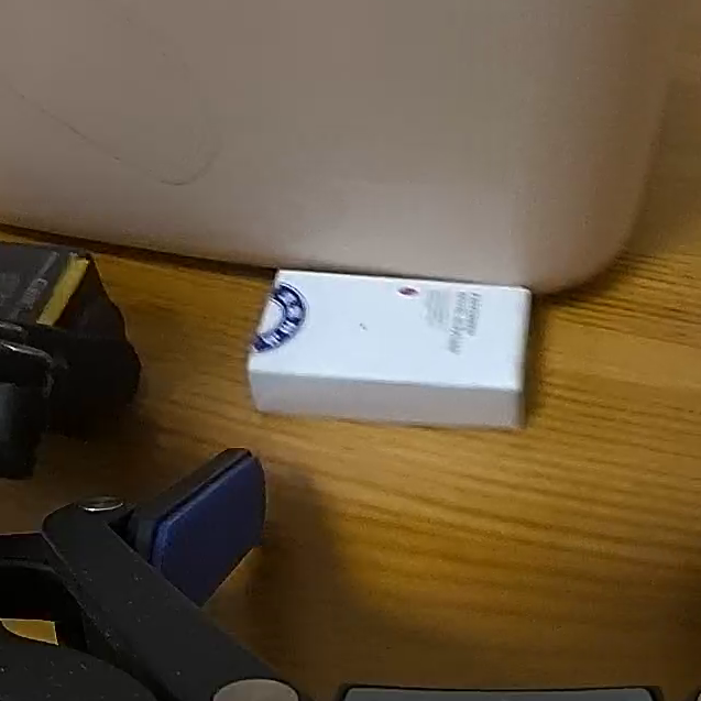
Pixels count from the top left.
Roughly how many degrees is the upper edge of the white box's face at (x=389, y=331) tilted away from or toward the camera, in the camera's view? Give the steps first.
Normal (right, down, forward): [-0.13, -0.63, -0.77]
Result: Away from the camera by 40 deg.
